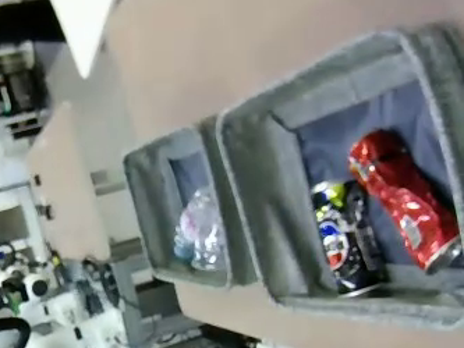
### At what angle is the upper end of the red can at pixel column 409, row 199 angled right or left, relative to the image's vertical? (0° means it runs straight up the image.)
33 degrees left.

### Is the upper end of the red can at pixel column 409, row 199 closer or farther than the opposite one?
Farther.

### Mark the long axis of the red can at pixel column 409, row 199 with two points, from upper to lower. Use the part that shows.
column 365, row 136 and column 448, row 264

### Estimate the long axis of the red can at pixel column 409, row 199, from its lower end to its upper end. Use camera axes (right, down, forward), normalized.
[-0.41, -0.71, 0.57]

